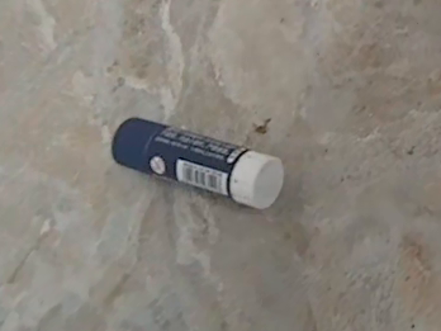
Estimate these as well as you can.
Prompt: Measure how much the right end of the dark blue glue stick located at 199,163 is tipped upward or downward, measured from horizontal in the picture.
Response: Down by 18 degrees.

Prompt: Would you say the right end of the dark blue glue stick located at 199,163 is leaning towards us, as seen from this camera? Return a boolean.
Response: True

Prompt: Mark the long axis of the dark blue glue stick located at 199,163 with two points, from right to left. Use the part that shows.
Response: 280,188 and 114,136

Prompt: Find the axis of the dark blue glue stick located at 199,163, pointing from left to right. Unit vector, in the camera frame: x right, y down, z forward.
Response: (0.76, 0.26, -0.59)

